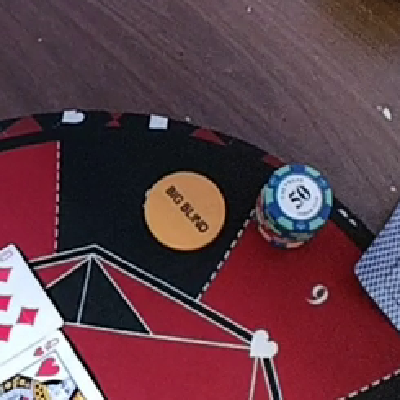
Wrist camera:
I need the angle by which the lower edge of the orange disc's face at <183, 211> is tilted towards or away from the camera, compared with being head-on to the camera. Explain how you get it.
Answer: Normal (right, down, forward): (0.06, -0.41, -0.91)
Result: Towards the camera by 23 deg.
